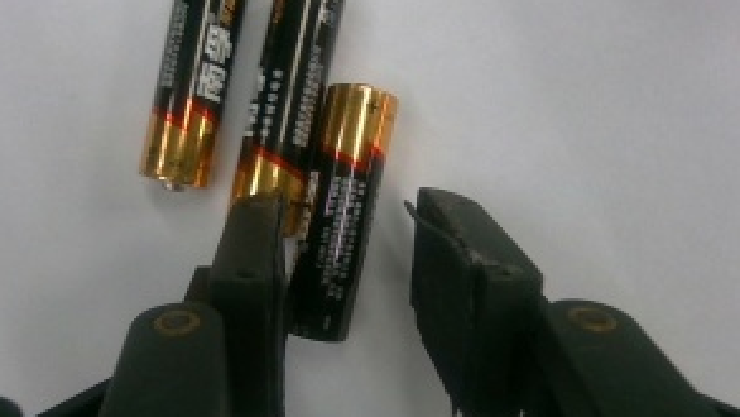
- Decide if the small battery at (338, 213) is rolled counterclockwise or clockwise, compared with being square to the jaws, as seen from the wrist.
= Clockwise
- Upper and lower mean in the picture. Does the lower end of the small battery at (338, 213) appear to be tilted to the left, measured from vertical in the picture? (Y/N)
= Y
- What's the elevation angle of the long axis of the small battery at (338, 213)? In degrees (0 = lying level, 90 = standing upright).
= 1 degree
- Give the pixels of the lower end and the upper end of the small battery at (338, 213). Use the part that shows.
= (314, 339) and (363, 84)
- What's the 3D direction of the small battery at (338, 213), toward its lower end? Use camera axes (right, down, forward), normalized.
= (-0.19, 0.98, -0.01)
